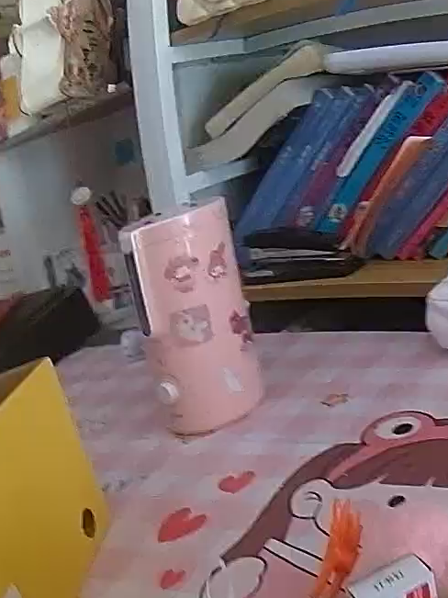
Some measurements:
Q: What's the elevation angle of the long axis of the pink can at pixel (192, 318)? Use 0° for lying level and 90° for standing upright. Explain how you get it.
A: Ends: upper (173, 208); lower (218, 427)
Axis, lower to upper (right, down, forward): [-0.22, -0.95, -0.22]
Up: [-0.25, -0.94, -0.24]
Result: 88°.
